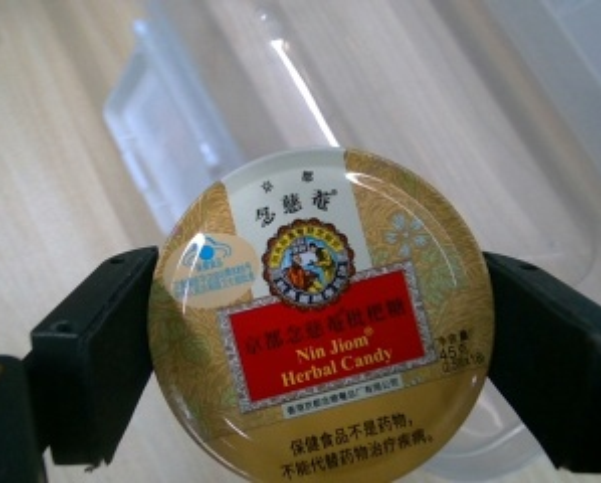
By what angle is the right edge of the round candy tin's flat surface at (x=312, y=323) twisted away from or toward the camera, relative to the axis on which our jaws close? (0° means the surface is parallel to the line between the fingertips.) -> 0°
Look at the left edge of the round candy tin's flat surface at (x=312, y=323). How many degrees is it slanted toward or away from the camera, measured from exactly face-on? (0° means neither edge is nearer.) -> toward the camera by 6°
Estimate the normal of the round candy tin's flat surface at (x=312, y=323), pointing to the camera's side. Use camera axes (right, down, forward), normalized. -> [0.08, -0.04, -1.00]
